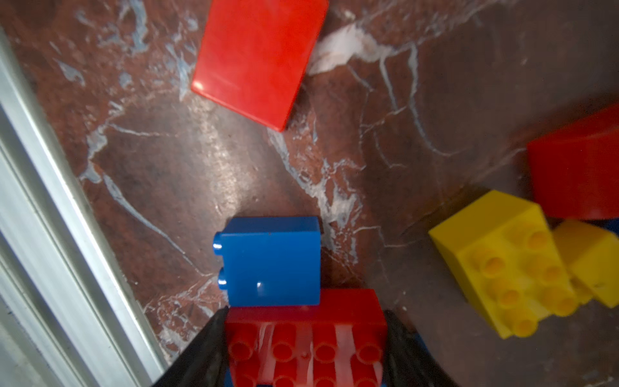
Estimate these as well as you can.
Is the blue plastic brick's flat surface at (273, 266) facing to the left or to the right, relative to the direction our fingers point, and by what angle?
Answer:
0 deg
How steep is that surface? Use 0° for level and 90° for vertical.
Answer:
2 deg
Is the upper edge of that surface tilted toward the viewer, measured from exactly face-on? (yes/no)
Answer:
Yes
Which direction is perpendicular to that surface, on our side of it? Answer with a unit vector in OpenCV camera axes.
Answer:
x=0.04, y=0.25, z=-0.97
